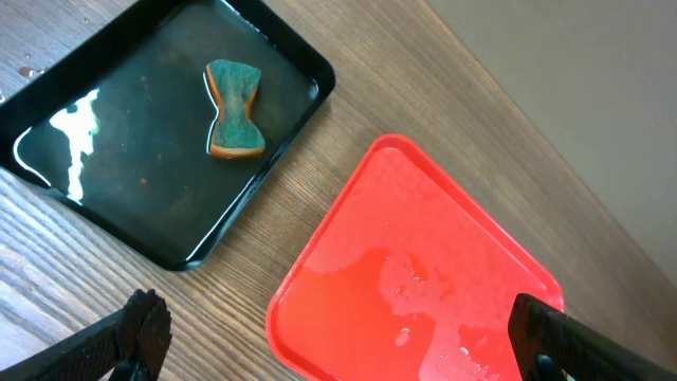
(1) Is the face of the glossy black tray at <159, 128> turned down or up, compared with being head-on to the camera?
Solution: Up.
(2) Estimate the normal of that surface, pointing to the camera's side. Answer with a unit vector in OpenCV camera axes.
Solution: [0.43, -0.17, -0.89]
